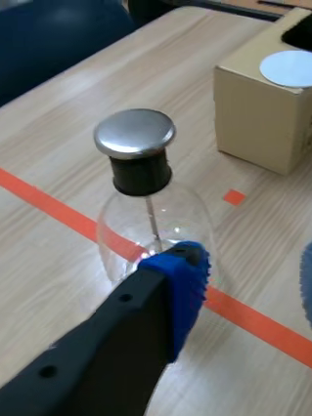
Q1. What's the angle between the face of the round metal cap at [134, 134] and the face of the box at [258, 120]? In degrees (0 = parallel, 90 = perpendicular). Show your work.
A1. Normal (right, down, forward): (-0.12, -0.69, -0.72)
Other normal: (-0.66, 0.58, -0.48)
Result: 89°

